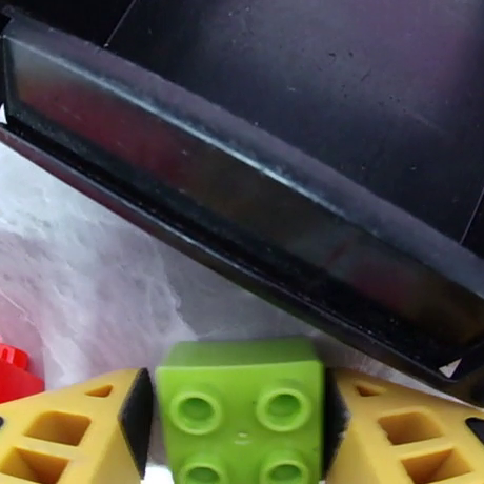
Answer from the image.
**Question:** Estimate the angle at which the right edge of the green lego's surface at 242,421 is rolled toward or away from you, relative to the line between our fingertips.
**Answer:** Toward me by 3 deg

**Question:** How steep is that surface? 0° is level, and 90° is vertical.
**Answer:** 6 deg

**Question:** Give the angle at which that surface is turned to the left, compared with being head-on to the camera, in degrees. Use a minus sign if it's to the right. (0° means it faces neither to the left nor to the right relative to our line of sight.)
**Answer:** 2

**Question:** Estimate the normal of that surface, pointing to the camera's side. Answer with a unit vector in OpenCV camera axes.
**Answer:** [-0.03, -0.02, -1.00]

